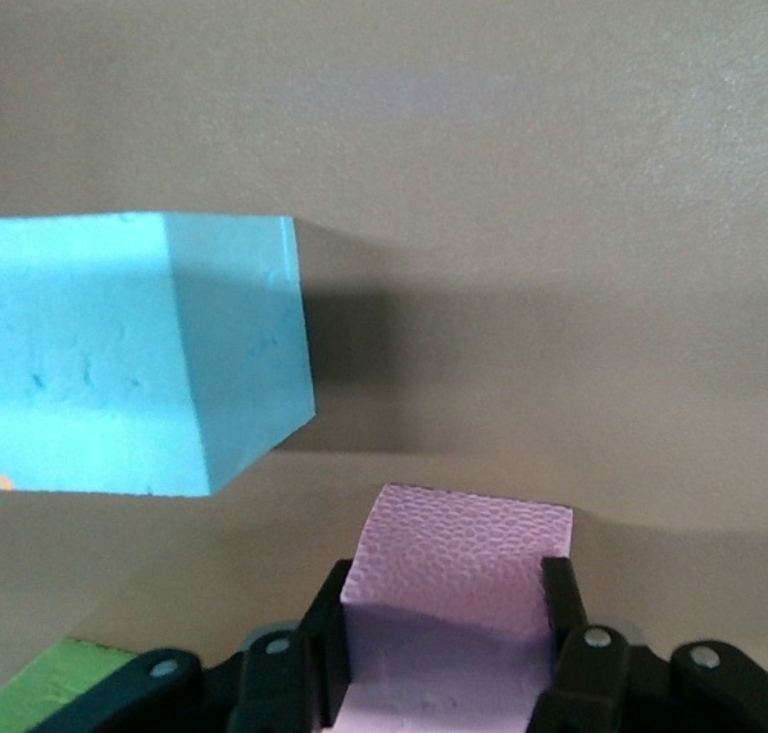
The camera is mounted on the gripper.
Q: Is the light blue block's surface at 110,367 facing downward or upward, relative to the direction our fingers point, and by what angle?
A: 8 degrees down
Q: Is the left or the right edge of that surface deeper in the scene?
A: left
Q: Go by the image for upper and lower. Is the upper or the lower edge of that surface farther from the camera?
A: lower
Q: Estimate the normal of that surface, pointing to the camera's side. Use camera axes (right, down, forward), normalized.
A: (-0.30, 0.24, -0.92)
